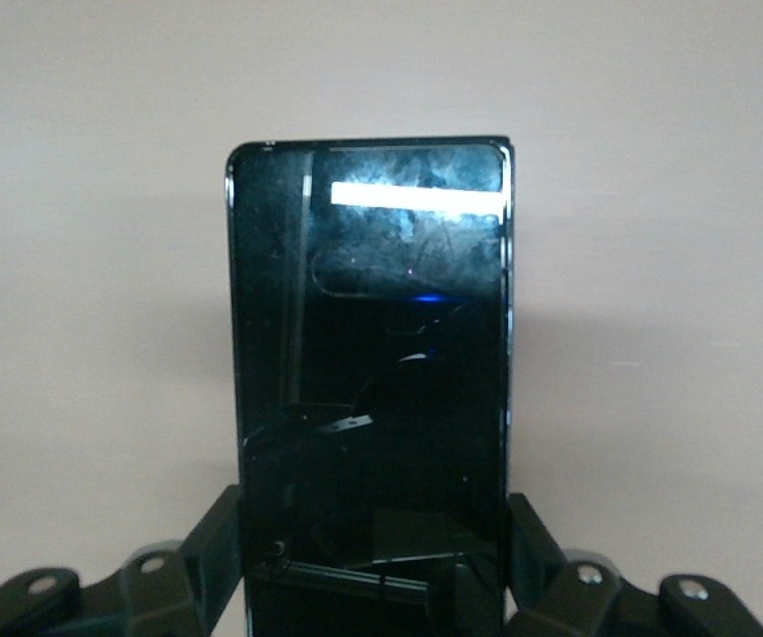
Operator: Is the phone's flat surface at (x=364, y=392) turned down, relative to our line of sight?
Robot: Yes.
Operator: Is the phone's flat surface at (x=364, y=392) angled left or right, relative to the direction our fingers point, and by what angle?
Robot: Left by 5°.
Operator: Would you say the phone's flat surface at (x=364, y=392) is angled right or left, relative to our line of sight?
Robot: Left.
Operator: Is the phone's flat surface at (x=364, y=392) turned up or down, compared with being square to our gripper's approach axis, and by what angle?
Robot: 0°.
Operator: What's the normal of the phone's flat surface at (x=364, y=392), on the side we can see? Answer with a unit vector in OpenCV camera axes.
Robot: (-0.14, 0.10, -0.98)
